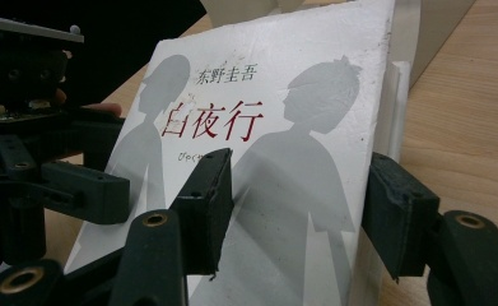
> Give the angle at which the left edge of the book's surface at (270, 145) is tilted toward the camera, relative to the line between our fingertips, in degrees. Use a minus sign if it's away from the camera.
-28
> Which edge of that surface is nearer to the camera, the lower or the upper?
the lower edge
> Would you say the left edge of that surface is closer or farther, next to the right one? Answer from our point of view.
farther
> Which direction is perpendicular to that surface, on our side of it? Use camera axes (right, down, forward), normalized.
x=-0.53, y=-0.36, z=-0.77
